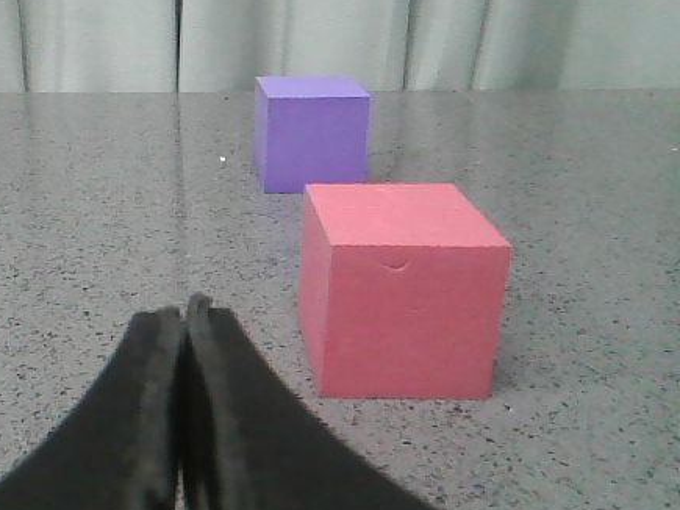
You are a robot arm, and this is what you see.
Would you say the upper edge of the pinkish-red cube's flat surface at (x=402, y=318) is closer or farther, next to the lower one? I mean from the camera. Closer.
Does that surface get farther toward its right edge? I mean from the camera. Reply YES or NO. YES
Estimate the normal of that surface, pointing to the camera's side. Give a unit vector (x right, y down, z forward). [0.15, 0.44, -0.89]
